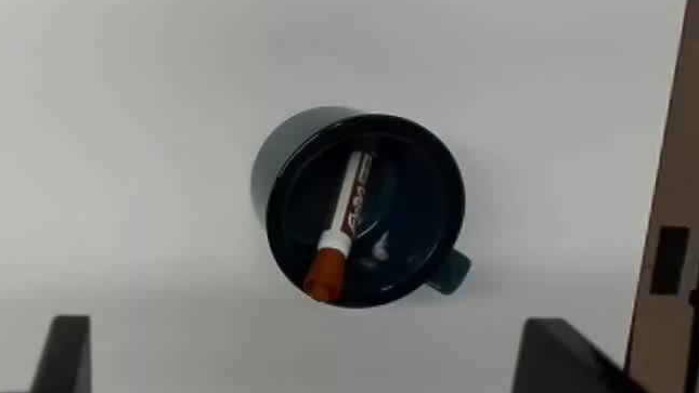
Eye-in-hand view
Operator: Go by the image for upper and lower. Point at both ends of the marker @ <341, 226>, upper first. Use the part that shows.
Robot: <365, 151> and <318, 300>
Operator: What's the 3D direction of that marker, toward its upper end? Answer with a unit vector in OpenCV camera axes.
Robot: (0.22, -0.74, 0.64)
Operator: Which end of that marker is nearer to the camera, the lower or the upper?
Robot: Lower.
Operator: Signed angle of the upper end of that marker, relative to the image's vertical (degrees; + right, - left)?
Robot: 18
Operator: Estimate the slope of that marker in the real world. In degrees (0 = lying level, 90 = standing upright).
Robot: 45 degrees.
